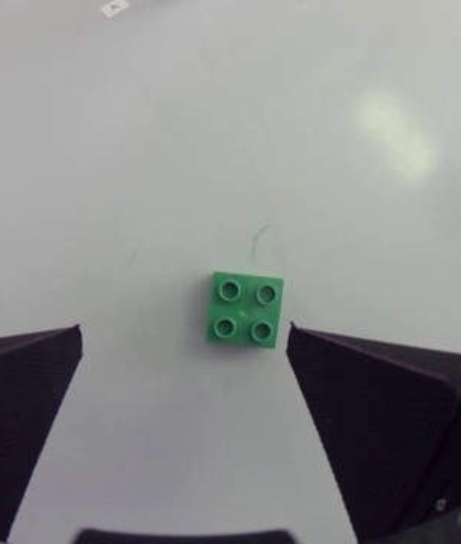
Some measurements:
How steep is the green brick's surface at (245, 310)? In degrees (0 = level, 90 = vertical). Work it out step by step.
Normal (right, down, forward): (-0.02, 0.00, -1.00)
Up: (0.02, -0.04, -1.00)
Result: 3°.

